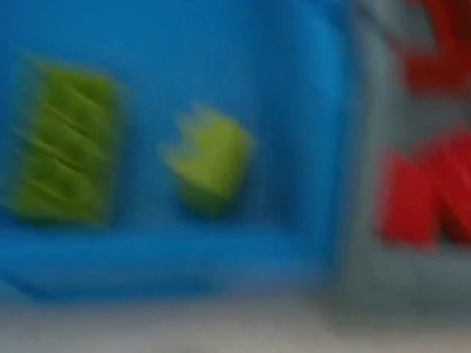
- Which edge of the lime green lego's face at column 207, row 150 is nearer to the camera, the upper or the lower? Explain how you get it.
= Normal (right, down, forward): [-0.12, -0.48, -0.87]
Result: lower
